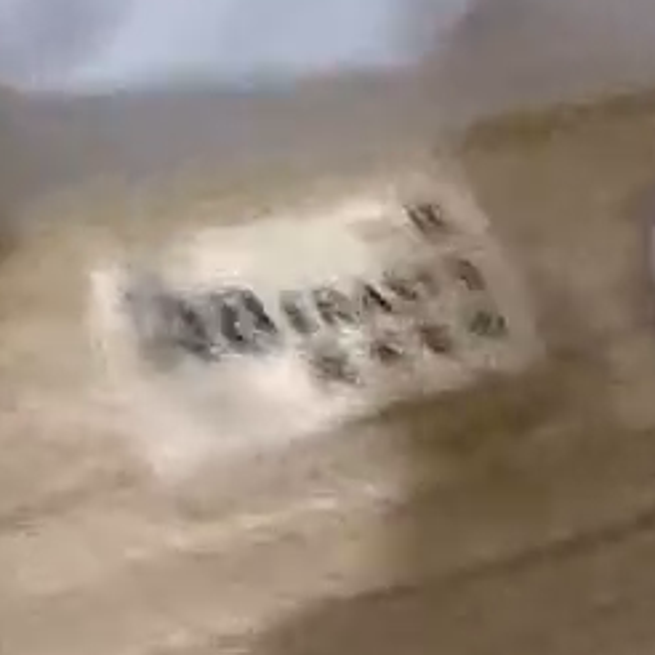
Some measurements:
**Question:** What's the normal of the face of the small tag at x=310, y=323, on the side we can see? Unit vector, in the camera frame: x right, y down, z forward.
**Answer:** [0.12, -0.55, -0.83]

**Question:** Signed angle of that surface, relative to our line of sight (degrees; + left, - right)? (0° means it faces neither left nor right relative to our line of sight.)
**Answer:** -8

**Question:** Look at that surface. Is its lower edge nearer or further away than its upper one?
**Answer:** Nearer

